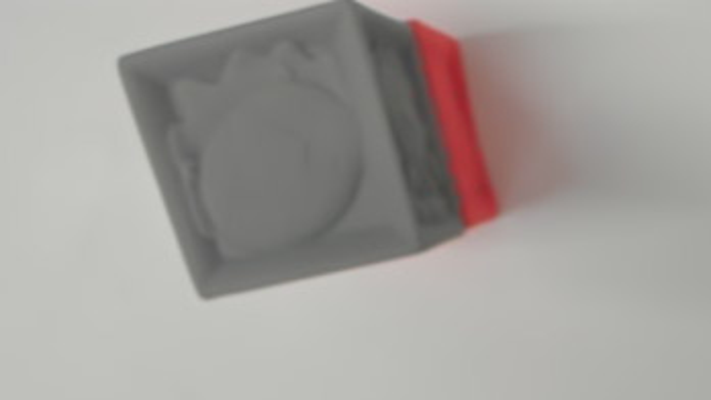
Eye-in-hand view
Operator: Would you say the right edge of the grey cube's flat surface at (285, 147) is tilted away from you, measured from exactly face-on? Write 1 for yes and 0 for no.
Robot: 0
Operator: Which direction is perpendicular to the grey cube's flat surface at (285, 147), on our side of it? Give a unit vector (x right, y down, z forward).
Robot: [-0.29, 0.02, -0.96]
